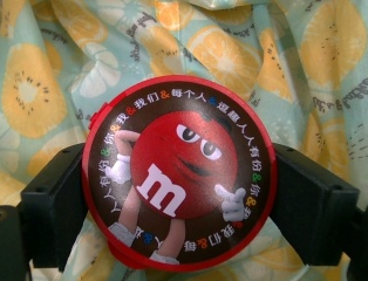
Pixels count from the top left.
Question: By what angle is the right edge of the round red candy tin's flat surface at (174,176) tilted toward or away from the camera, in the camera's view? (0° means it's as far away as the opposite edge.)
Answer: 6° away from the camera

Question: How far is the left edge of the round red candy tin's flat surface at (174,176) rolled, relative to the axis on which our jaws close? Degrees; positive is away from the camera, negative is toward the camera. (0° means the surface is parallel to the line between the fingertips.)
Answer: 0

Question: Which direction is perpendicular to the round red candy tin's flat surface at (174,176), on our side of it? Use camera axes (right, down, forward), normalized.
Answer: (0.14, -0.10, -0.99)

